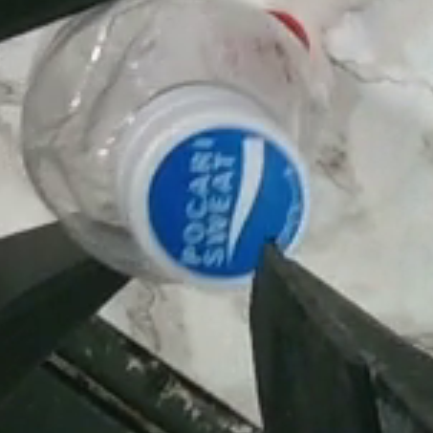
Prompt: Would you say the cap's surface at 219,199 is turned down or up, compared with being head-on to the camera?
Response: Down

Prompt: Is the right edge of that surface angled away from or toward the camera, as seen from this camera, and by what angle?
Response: Away from the camera by 8 degrees

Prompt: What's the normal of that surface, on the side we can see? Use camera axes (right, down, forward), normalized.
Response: x=0.13, y=0.22, z=-0.97

